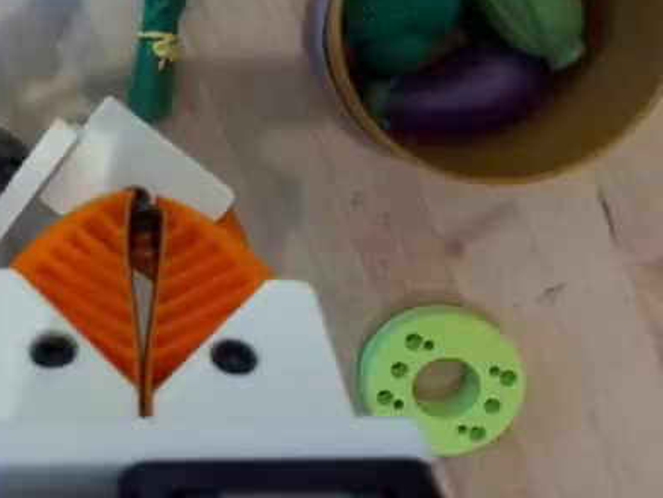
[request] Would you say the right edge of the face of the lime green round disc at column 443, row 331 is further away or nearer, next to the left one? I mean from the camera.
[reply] Further away.
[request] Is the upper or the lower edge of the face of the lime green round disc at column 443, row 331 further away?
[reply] The lower edge.
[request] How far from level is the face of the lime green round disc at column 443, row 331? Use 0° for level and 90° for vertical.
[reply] 1°.
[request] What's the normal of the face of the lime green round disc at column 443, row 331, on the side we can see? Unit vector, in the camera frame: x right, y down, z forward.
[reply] x=0.20, y=0.27, z=-0.94
